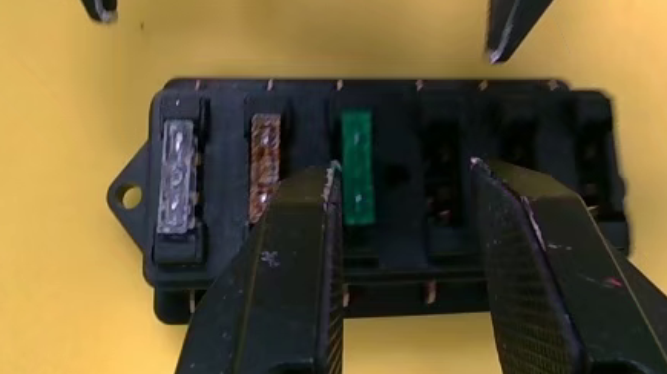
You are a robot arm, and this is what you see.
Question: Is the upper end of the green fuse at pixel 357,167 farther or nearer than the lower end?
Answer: farther

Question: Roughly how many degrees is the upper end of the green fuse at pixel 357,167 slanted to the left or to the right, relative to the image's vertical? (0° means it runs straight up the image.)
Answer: left by 2°

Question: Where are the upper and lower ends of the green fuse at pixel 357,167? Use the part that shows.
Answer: 354,110 and 359,224

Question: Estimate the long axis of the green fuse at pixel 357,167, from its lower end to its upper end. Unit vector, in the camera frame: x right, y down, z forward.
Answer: [-0.03, -0.99, 0.17]

